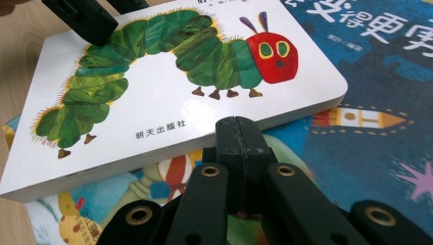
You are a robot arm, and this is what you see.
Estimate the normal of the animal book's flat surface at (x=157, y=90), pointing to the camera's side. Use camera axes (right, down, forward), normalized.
(-0.13, -0.53, -0.84)
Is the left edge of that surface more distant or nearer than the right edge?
More distant.
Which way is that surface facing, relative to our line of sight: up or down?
Up.
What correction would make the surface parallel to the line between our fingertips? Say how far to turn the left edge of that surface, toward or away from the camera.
Turn it 8 degrees toward the camera.
